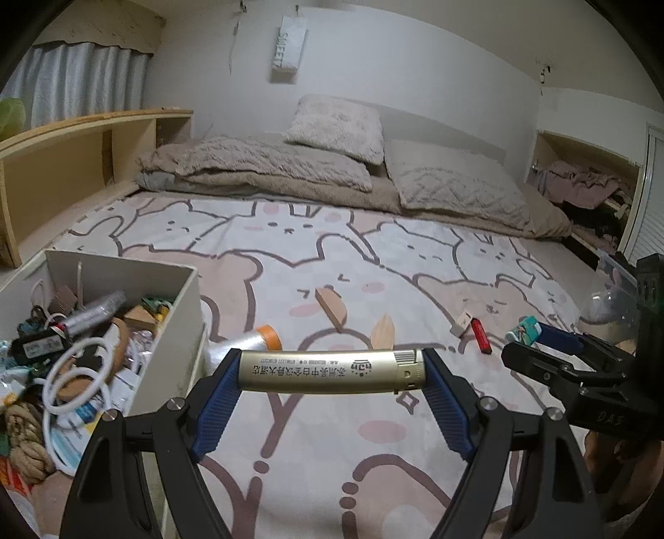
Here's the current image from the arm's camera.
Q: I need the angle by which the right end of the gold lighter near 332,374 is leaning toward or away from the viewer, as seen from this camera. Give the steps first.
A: Ends: right 425,370; left 238,370
Axis, left to right (right, down, forward): (1.00, -0.02, -0.04)
Result: 3° toward
